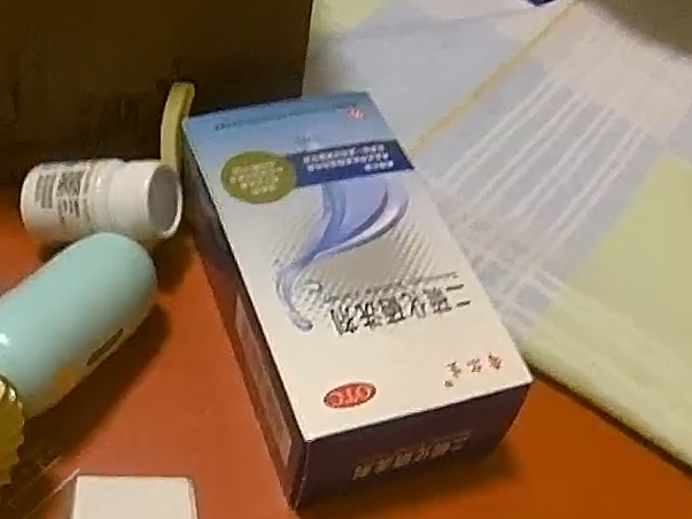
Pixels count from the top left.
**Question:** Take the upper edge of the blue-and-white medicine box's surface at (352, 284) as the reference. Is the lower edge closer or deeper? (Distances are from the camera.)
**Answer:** closer

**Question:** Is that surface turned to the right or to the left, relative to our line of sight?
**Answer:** right

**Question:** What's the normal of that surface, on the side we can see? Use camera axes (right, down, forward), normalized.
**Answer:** [0.14, -0.64, -0.75]

